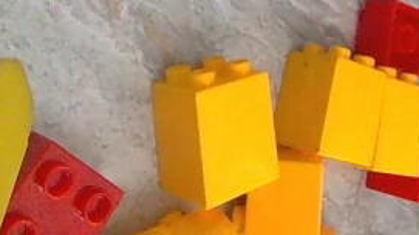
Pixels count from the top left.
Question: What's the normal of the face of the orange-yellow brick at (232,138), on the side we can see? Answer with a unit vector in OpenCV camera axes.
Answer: (0.53, 0.14, -0.84)

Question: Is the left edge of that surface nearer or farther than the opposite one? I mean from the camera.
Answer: nearer

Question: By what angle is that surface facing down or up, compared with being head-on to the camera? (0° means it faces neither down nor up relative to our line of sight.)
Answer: 11 deg down

